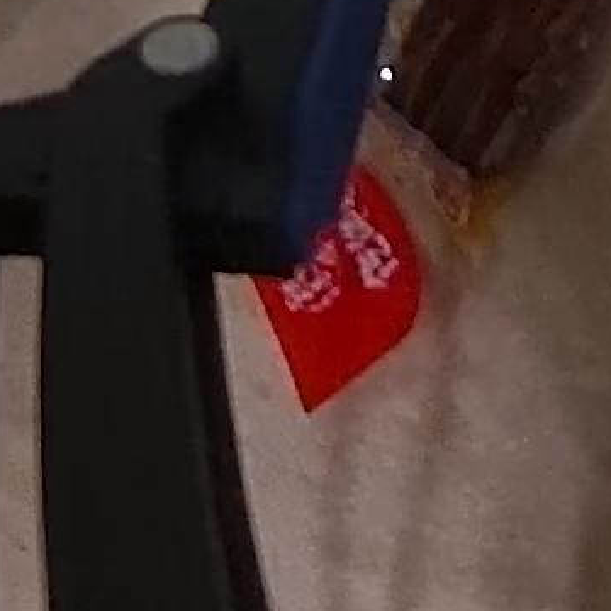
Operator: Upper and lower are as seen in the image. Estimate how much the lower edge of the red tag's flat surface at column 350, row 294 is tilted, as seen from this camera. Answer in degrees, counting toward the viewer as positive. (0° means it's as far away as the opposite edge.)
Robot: -2
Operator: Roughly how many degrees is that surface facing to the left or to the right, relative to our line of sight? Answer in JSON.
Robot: {"direction": "left", "degrees": 36}
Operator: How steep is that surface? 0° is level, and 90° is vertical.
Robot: 1°
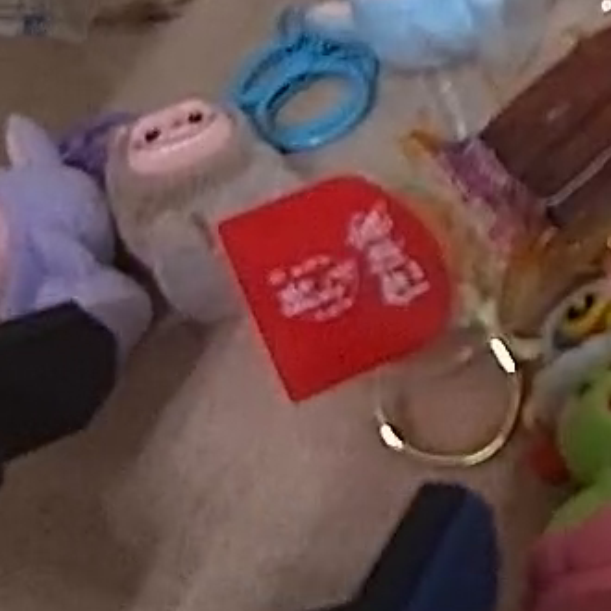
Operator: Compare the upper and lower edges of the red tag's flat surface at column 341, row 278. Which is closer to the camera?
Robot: lower
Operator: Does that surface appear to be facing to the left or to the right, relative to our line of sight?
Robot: left
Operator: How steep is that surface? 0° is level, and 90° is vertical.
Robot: 8°
